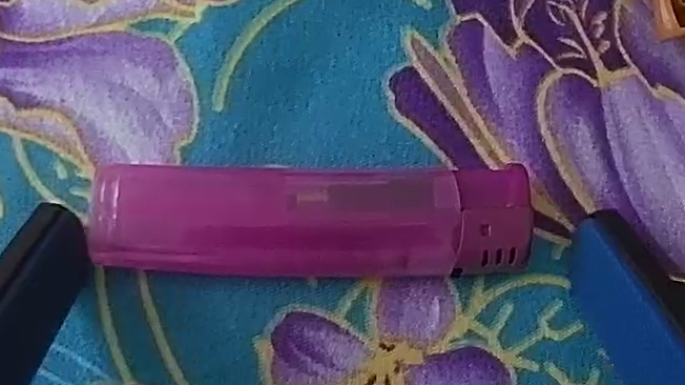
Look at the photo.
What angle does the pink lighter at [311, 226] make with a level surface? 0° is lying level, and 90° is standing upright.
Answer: 1°.
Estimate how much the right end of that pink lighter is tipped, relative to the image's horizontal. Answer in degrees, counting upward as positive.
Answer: 0
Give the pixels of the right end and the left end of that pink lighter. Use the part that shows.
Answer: [534, 215] and [87, 219]
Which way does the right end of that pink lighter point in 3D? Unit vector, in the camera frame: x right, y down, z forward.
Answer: x=1.00, y=-0.02, z=0.03
